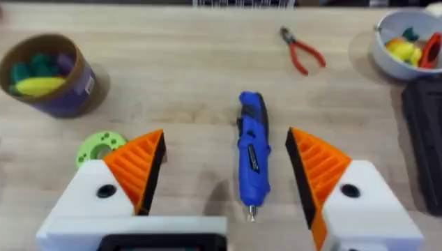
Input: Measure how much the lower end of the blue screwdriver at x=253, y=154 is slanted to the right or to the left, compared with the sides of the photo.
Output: 1° to the right.
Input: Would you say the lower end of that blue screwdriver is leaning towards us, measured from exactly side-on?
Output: Yes.
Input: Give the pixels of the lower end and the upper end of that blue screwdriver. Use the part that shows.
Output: x=254, y=221 and x=252, y=91
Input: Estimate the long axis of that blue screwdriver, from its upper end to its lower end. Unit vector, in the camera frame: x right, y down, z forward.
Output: x=-0.05, y=0.90, z=-0.44
